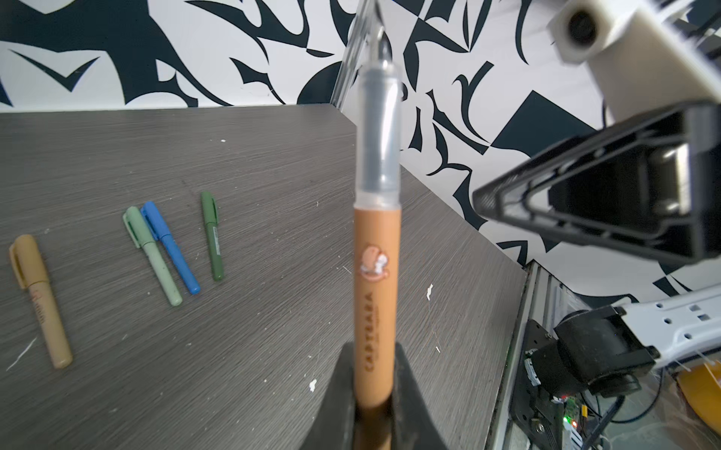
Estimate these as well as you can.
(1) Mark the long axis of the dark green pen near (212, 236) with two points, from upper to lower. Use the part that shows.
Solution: (207, 191) and (218, 280)
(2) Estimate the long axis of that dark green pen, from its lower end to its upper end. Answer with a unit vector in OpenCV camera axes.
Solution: [-0.41, -0.76, 0.51]
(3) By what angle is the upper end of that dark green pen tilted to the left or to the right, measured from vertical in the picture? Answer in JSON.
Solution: {"direction": "left", "degrees": 7}
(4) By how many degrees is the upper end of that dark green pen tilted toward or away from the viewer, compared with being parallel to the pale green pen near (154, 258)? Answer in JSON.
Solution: {"direction": "away", "degrees": 3}
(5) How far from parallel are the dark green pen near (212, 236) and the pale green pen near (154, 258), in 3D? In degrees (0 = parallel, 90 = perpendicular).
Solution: 20 degrees
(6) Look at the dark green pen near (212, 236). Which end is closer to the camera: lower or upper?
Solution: The lower end
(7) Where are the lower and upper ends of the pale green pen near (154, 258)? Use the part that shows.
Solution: (180, 304) and (126, 207)
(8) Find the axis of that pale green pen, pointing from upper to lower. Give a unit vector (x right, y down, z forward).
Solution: [0.67, 0.67, -0.30]
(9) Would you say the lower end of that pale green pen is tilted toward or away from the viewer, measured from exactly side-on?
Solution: Toward
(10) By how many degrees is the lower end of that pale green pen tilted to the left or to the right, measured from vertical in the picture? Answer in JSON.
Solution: {"direction": "right", "degrees": 29}
